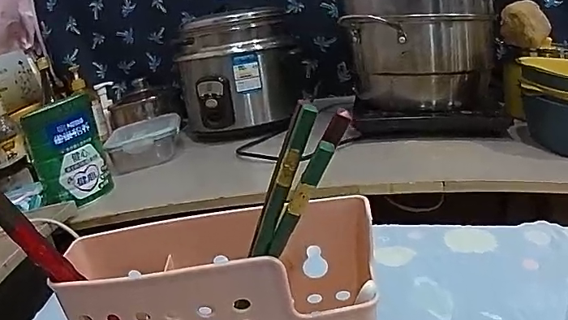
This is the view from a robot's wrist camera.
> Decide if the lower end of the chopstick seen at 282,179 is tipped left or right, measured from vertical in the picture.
left
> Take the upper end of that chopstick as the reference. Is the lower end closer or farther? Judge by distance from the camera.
farther
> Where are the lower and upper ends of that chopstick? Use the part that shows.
255,257 and 310,103
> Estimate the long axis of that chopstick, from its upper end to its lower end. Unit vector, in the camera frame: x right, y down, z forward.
[-0.30, 0.87, 0.40]
